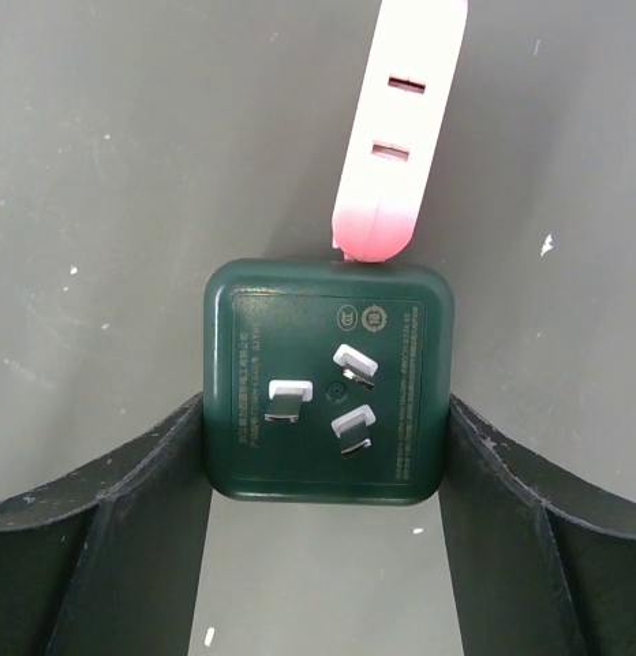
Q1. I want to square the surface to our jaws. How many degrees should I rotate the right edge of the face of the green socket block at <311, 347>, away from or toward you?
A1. turn it away from me by 1 deg

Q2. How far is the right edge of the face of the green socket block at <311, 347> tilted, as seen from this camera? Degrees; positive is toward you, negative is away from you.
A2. 4

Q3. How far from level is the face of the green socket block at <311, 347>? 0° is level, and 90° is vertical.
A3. 5 deg

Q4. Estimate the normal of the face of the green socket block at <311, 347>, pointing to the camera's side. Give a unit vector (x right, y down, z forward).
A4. (-0.05, 0.09, -0.99)

